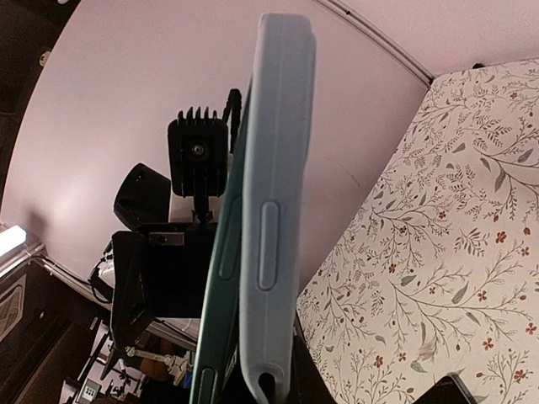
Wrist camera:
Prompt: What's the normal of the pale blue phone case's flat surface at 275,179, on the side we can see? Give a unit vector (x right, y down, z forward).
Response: (0.02, 0.04, -1.00)

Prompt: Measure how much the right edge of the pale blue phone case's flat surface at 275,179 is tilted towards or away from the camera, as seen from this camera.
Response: 2 degrees away

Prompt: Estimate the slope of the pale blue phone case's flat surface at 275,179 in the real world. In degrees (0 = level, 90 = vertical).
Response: 80 degrees

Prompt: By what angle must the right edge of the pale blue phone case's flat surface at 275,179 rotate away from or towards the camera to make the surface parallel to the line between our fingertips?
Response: Turn it 2 degrees towards the camera

